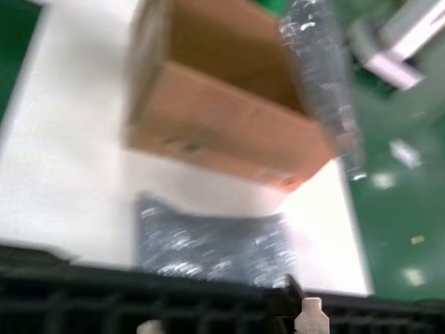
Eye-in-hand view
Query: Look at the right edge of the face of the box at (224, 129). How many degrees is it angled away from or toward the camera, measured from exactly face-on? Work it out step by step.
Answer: Normal (right, down, forward): [0.05, 0.80, -0.60]
Result: 4 deg away
